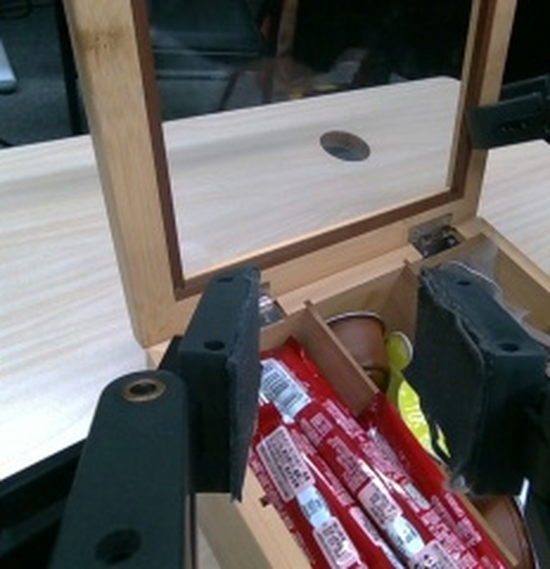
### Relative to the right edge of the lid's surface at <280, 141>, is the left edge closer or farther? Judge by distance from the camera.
closer

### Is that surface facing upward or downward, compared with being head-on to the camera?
down

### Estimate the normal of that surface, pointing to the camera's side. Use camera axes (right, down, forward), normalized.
[0.59, 0.39, -0.71]

